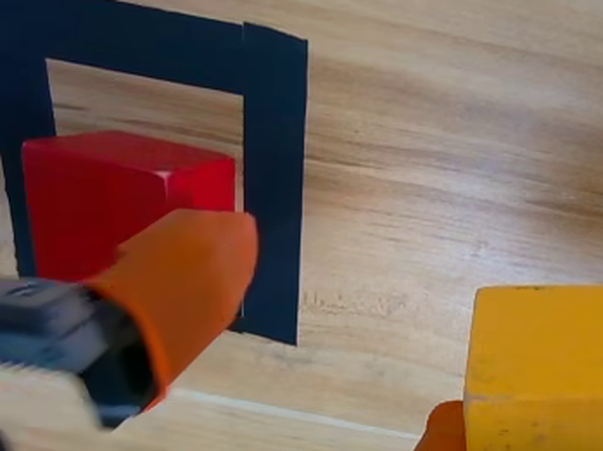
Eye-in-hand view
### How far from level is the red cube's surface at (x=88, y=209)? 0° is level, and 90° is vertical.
1 deg

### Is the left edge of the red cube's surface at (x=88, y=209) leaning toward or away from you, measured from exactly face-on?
away from me

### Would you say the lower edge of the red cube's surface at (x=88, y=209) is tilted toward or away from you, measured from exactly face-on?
away from me

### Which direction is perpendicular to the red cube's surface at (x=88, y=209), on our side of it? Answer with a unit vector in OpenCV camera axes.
(-0.39, 0.22, -0.89)

